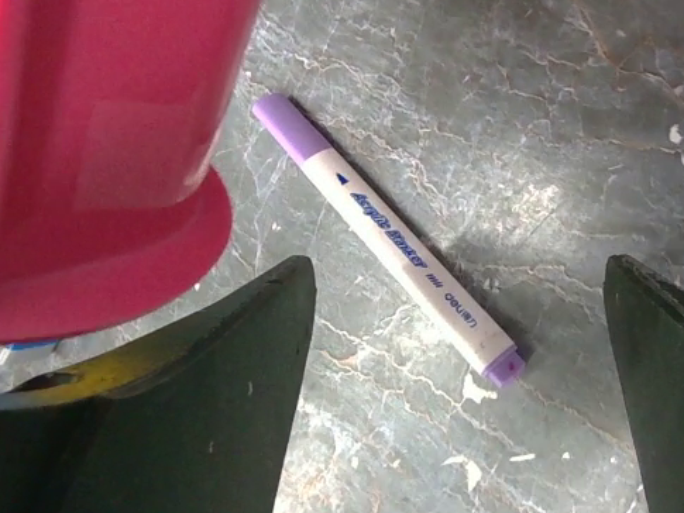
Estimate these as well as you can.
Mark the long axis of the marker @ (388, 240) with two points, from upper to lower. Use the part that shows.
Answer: (262, 97) and (513, 380)
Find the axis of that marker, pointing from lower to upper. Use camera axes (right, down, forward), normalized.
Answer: (-0.58, -0.70, 0.42)
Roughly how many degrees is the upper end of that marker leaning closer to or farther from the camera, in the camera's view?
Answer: 26 degrees farther
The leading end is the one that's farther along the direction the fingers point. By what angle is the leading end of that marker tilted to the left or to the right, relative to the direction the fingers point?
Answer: 41 degrees left
